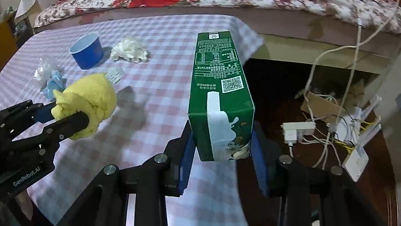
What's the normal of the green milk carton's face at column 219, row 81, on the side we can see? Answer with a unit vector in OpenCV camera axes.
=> x=-0.14, y=-0.68, z=-0.72
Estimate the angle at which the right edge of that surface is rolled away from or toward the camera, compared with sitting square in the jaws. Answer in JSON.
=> {"direction": "toward", "degrees": 4}
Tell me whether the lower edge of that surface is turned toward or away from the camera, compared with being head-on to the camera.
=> toward
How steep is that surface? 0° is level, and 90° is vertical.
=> 7 degrees
